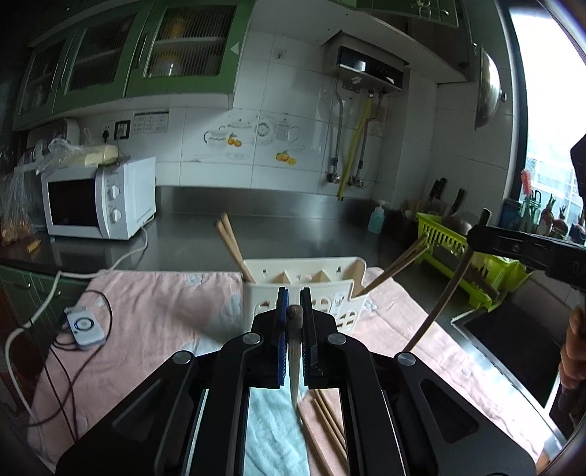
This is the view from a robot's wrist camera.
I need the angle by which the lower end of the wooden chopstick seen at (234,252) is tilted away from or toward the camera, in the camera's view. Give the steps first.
Ends: lower (252,283); upper (216,221)
Axis, upper to lower (right, down, forward): (0.18, 0.67, 0.72)
Result: 45 degrees away
